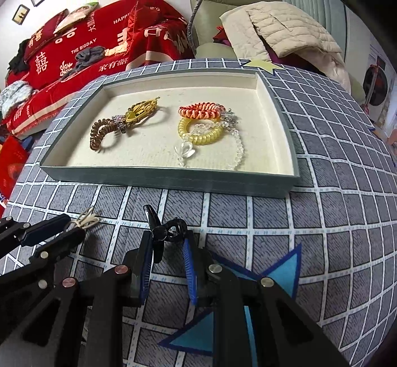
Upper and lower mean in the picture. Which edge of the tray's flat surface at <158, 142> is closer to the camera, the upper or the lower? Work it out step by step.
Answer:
Normal (right, down, forward): [-0.06, -0.54, -0.84]
Result: The lower edge.
